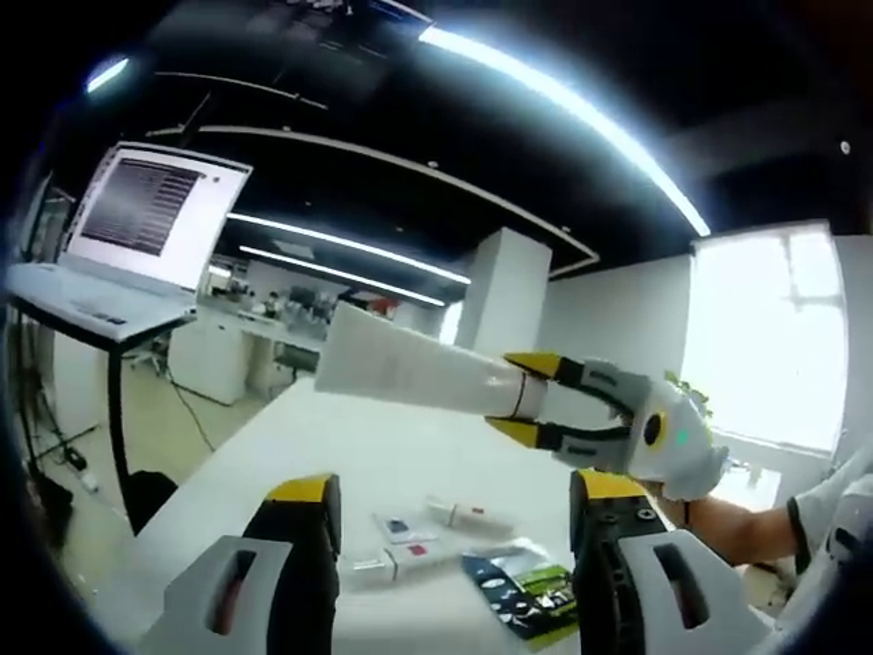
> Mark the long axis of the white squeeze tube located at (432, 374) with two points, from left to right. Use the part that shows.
(323, 344) and (543, 400)
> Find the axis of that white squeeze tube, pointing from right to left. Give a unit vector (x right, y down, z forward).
[-0.88, -0.29, -0.37]
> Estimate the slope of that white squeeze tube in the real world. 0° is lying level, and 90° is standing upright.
2 degrees
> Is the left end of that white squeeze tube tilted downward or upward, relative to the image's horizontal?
up
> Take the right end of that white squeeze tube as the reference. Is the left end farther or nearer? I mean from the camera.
nearer
